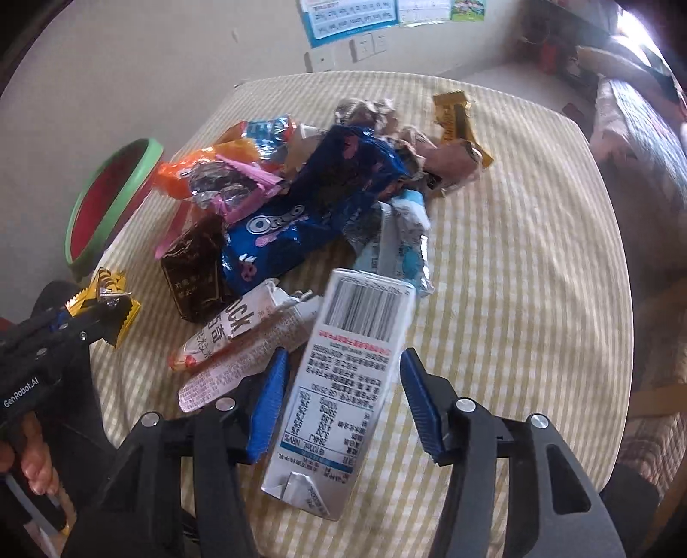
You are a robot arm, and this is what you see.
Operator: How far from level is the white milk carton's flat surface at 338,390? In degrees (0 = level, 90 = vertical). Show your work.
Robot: Normal (right, down, forward): x=-0.16, y=-0.39, z=-0.91
Up: x=-0.14, y=-0.39, z=-0.91
Result: 1 degree.
